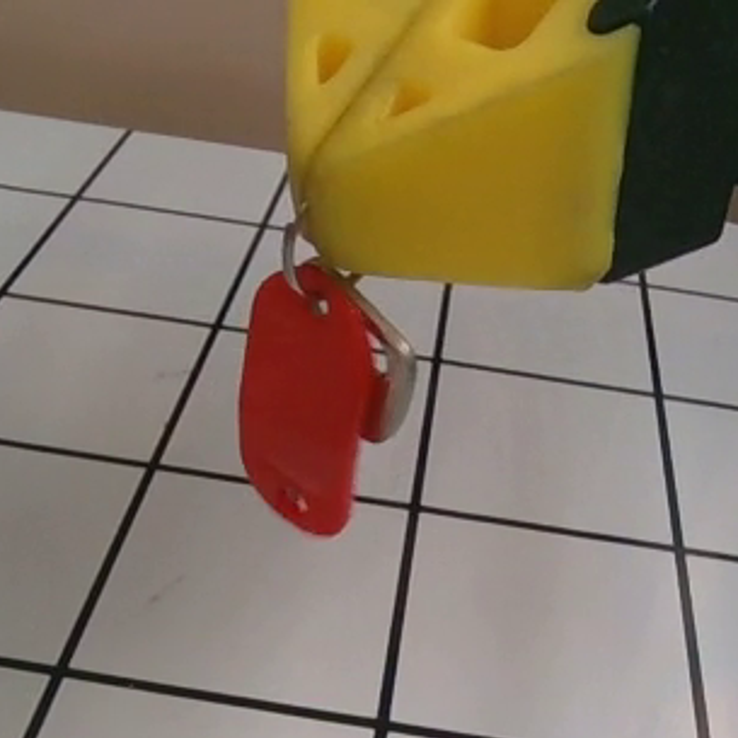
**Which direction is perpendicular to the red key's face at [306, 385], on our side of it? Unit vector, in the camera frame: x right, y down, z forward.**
[-0.64, 0.19, -0.74]

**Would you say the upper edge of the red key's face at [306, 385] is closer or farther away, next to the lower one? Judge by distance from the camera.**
closer

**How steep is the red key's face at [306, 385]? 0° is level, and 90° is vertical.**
79 deg

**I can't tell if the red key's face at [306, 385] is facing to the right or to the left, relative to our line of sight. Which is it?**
to the left

